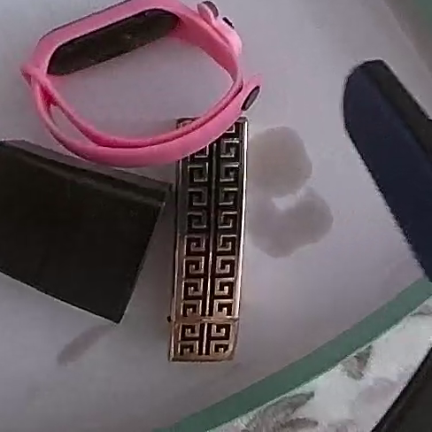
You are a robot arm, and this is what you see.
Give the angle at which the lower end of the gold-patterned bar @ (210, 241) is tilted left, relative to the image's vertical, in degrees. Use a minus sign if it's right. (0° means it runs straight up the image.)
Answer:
4
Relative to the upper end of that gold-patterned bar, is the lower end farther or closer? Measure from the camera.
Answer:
Farther.
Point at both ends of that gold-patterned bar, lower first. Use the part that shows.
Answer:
(201, 363) and (216, 117)
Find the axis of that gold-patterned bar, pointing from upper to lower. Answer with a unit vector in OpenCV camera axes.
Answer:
x=-0.03, y=0.98, z=0.18
